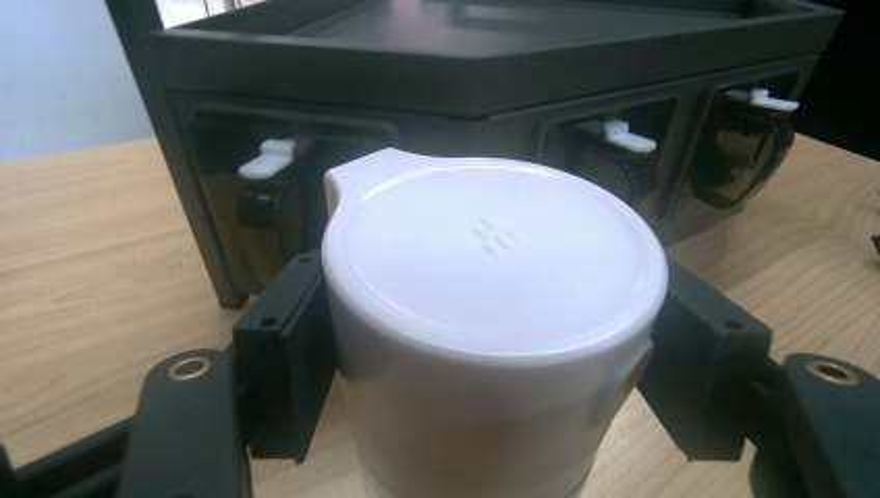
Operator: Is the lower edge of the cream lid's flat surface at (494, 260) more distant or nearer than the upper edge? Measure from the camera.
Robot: nearer
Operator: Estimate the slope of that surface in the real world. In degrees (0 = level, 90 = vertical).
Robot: 1 deg
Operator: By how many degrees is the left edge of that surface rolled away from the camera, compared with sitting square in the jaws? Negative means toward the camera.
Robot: -2
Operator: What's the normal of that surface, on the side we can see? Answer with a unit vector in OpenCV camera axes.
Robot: (0.03, -0.78, -0.62)
